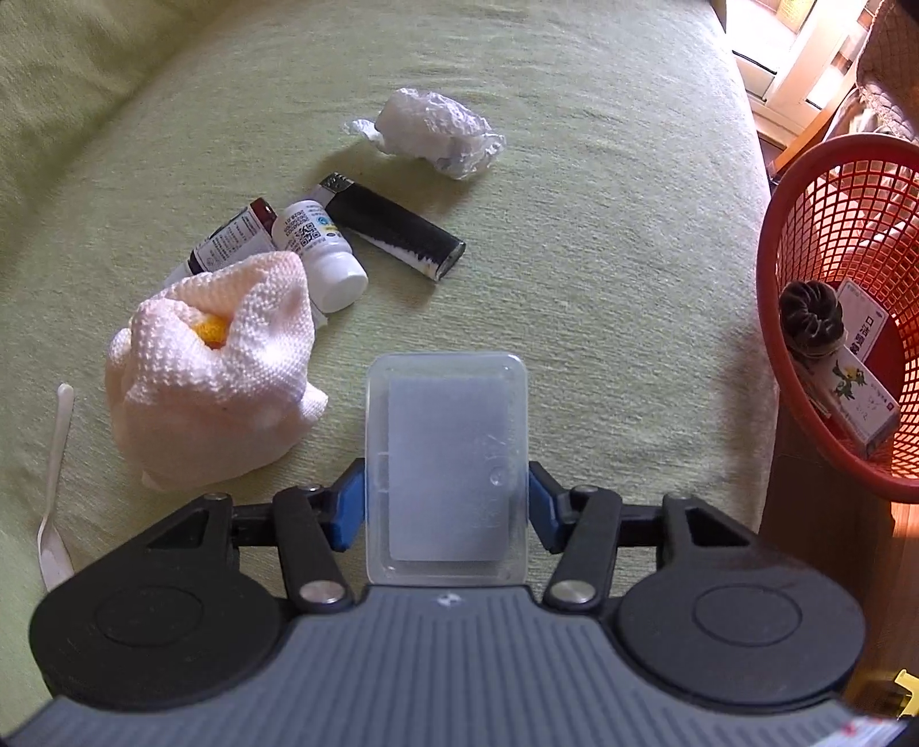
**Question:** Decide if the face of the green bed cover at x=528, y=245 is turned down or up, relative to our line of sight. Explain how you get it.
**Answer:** Normal (right, down, forward): [0.00, -0.26, -0.97]
Result: up

